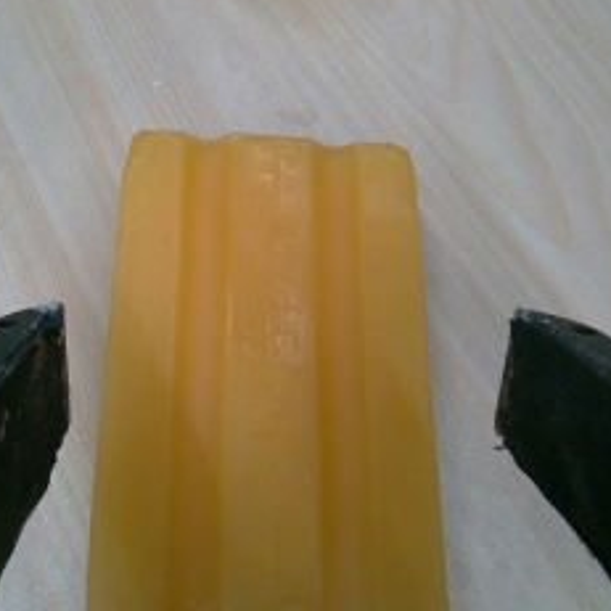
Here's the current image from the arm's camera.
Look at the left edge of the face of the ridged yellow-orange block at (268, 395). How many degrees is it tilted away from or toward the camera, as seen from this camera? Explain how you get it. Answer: Normal (right, down, forward): x=0.20, y=-0.25, z=-0.95
Result: toward the camera by 8°
